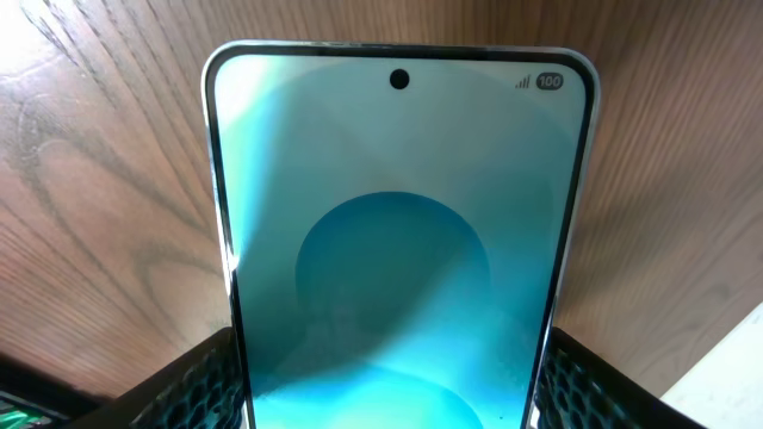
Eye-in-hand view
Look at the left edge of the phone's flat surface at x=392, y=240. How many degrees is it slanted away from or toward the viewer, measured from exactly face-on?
Away by 2 degrees.
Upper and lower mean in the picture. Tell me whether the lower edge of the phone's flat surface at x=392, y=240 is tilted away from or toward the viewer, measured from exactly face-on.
Away.
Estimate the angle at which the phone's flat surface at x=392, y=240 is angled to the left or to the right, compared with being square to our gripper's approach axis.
Left by 3 degrees.
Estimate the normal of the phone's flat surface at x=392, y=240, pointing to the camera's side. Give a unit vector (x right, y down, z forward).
x=-0.06, y=0.32, z=-0.94
